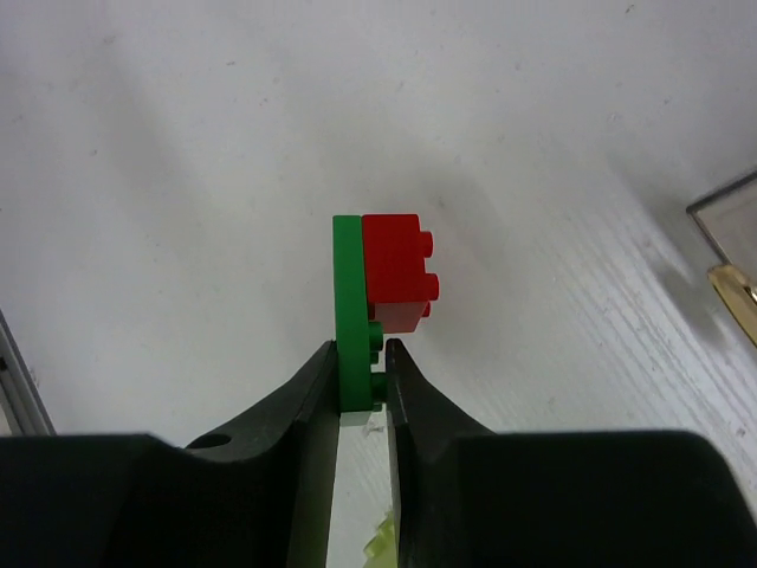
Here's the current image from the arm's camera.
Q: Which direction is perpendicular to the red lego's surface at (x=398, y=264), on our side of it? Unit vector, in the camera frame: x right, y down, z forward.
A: [0.06, -0.40, -0.92]
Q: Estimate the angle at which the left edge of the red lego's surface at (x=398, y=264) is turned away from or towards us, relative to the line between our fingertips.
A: Towards by 4 degrees.
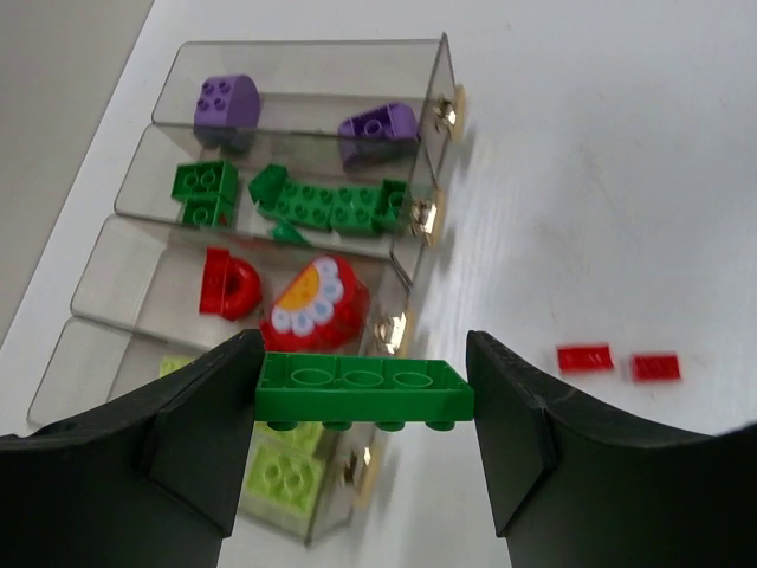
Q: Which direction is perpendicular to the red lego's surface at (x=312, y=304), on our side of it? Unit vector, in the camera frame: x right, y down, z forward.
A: [-0.24, -0.28, -0.93]
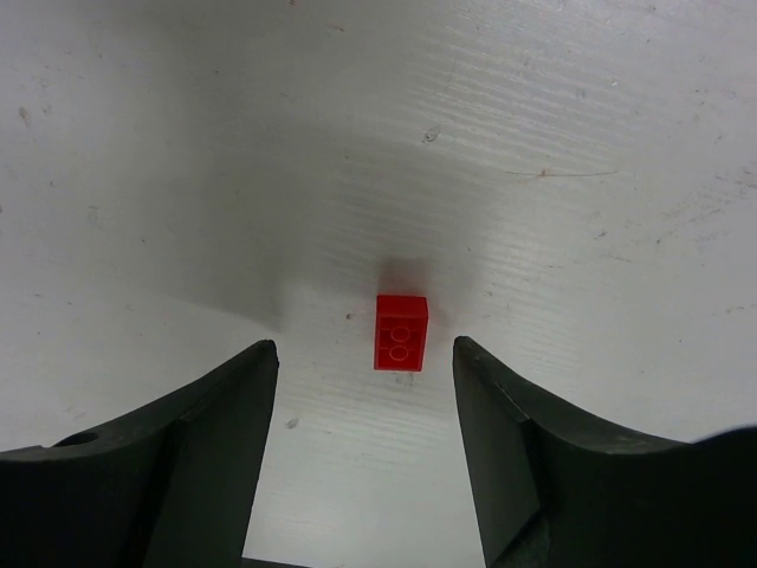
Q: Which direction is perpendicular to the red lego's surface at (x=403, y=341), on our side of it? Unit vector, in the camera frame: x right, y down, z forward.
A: [-0.08, 0.51, -0.86]
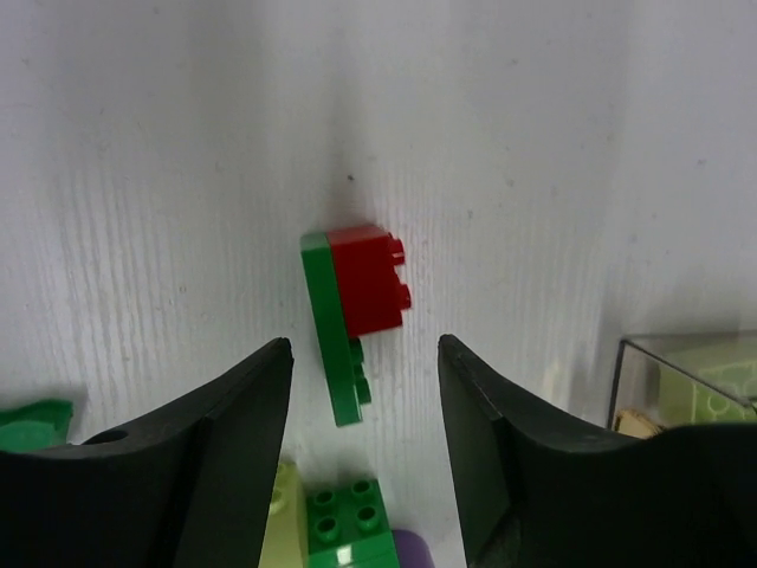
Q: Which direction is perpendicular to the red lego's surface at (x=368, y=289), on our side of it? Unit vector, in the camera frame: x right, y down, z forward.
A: [0.16, 0.18, -0.97]
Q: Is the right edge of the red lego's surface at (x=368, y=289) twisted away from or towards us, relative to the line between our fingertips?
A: Away.
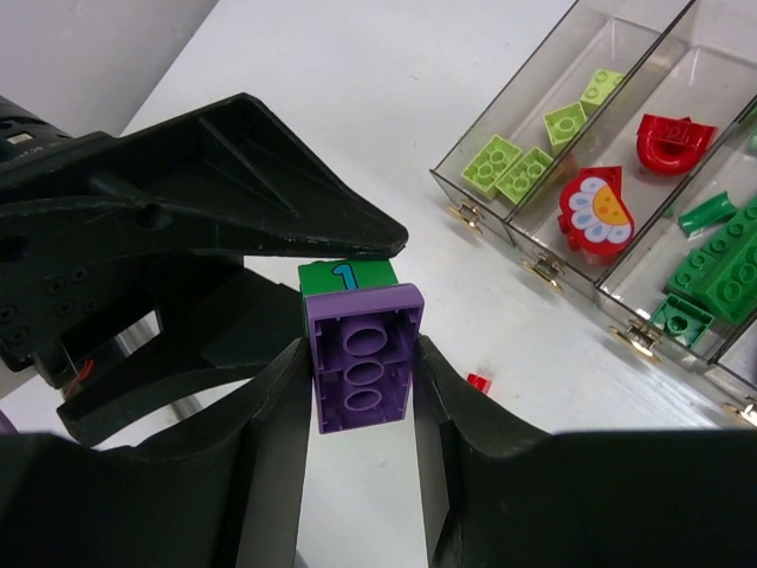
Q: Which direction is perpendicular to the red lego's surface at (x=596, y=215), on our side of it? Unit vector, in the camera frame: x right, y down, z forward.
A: [-0.44, -0.23, -0.87]
